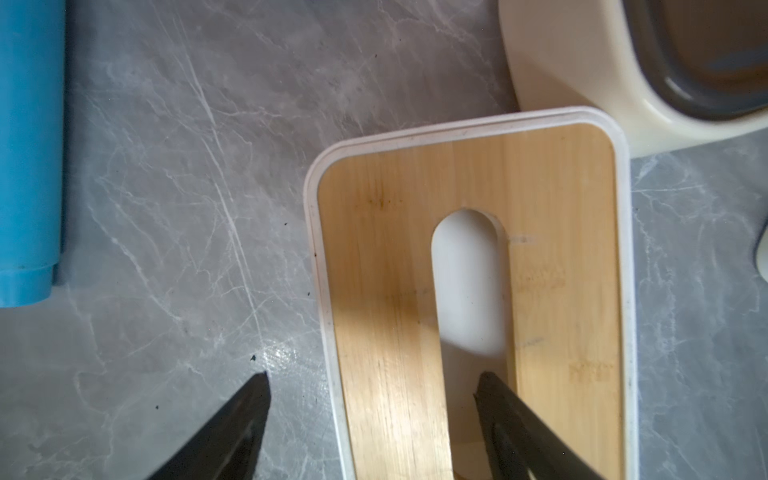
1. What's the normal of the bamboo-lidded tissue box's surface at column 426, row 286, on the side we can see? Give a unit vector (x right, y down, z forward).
[0.04, 0.13, -0.99]
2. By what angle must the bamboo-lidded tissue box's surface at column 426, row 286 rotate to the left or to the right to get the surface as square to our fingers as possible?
turn it 1° left
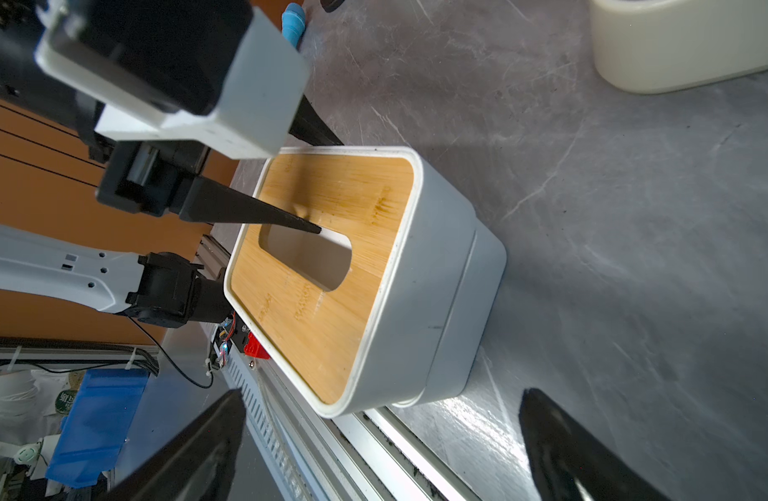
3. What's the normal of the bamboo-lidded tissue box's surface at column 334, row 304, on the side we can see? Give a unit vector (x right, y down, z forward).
[-0.64, -0.23, -0.74]
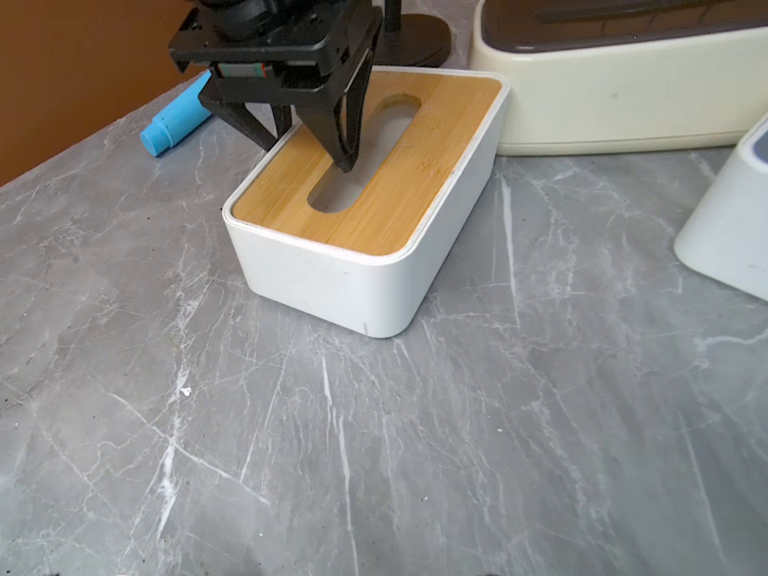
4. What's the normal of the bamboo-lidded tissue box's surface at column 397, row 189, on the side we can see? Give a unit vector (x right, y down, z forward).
[-0.01, -0.66, -0.75]
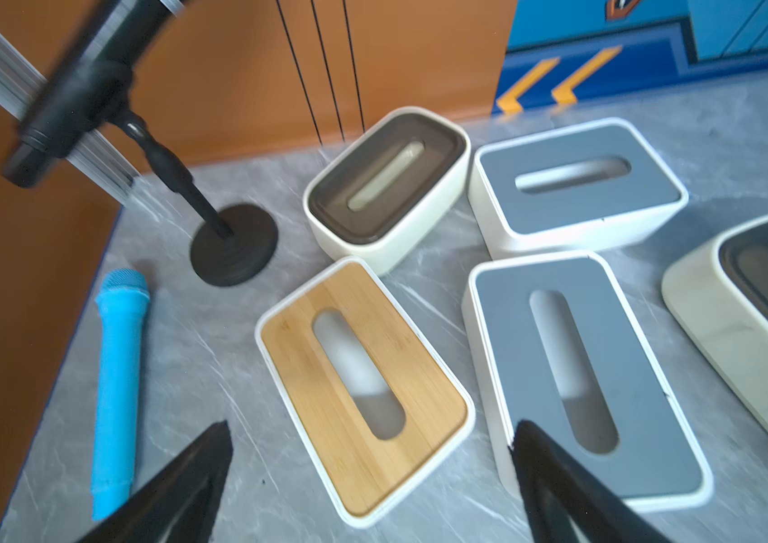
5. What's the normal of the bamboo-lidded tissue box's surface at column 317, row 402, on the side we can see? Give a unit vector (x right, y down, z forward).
[-0.07, -0.46, -0.88]
